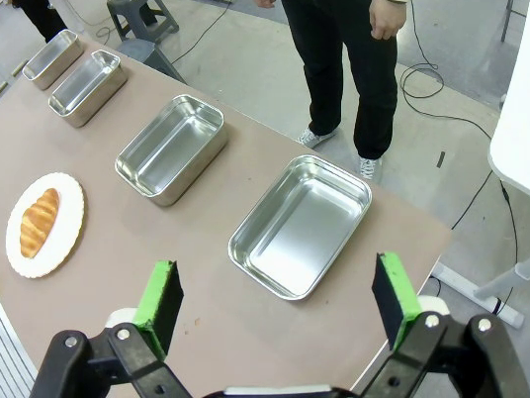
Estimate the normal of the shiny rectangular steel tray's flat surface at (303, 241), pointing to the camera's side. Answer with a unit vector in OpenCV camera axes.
x=-0.20, y=-0.42, z=-0.88
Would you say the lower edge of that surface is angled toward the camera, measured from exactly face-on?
Yep.
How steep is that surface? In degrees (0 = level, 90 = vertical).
1°.
